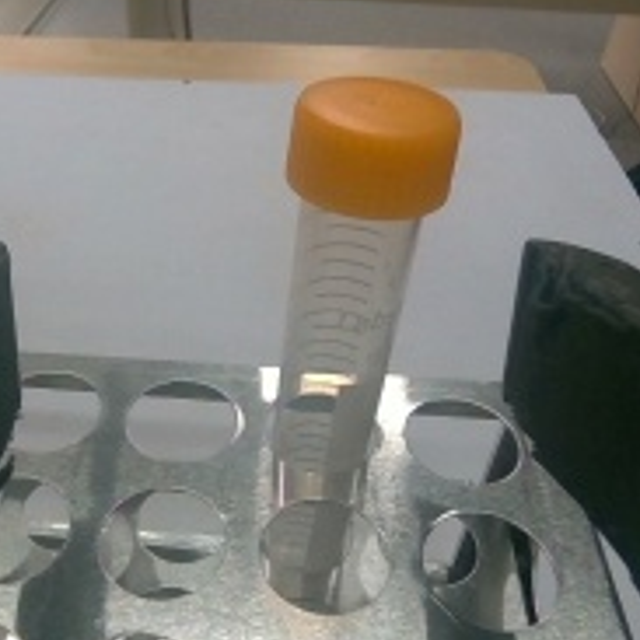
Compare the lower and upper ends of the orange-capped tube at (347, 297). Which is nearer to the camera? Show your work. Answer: Ends: upper (379, 78); lower (314, 512)
Axis, lower to upper (right, down, forward): x=0.10, y=-0.78, z=-0.62
Result: the upper end
